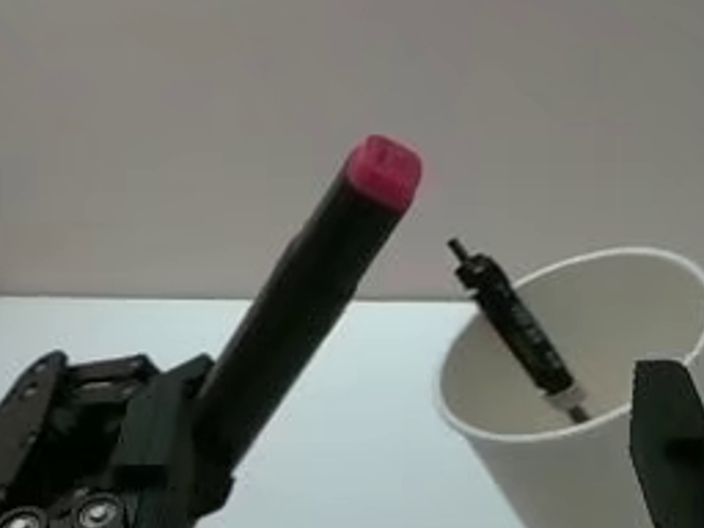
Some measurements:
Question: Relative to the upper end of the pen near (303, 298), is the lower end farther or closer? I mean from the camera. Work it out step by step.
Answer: Ends: lower (197, 461); upper (402, 144)
Axis, upper to lower (right, down, forward): [-0.45, 0.67, 0.59]
Result: farther

